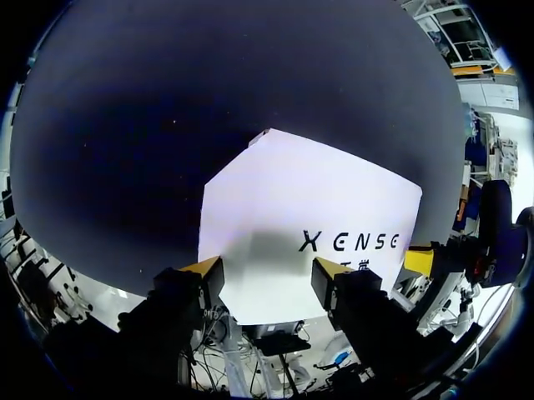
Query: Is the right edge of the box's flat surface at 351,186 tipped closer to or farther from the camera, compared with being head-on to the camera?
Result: Farther from the camera
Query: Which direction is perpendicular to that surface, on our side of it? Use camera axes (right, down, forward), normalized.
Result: x=0.23, y=0.14, z=-0.96
